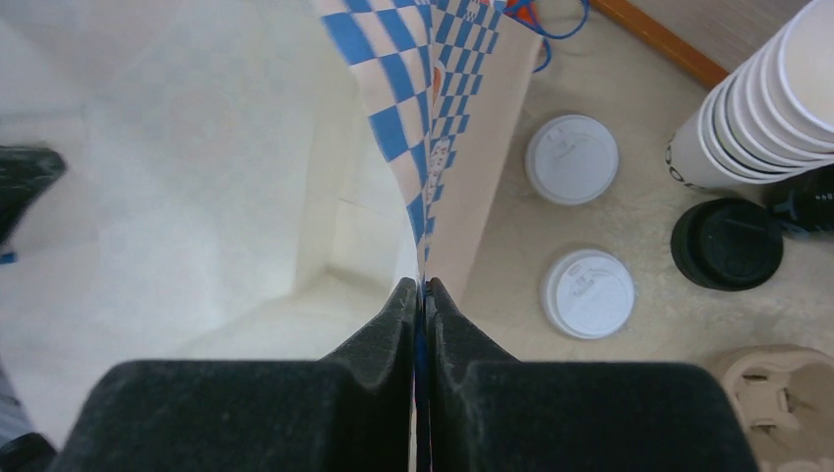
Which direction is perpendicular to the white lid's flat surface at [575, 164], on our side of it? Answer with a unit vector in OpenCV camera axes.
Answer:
x=-0.16, y=0.11, z=-0.98
